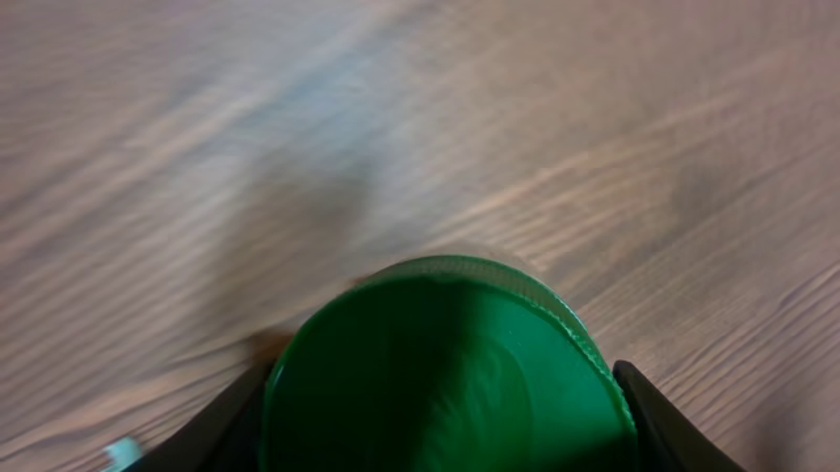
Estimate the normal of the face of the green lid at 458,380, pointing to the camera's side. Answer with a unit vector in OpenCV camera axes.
[-0.07, 0.02, -1.00]

